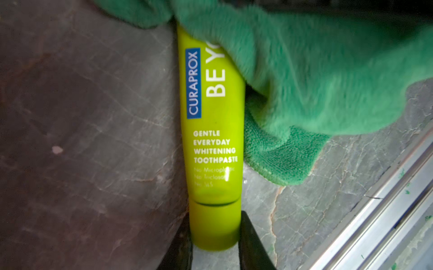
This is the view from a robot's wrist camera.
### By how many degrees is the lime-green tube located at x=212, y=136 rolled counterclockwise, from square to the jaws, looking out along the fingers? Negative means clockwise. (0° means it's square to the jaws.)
2

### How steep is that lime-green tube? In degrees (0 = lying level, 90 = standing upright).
3 deg

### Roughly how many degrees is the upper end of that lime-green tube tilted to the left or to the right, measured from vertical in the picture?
2 deg left

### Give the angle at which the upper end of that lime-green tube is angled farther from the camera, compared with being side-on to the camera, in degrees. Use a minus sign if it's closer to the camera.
-6

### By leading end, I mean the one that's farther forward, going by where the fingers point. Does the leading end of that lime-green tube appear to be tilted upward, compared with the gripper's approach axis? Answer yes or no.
yes

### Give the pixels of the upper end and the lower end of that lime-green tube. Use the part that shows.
x=208, y=25 and x=217, y=250

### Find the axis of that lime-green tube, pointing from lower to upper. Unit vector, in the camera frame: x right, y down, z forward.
(-0.04, -1.00, -0.06)

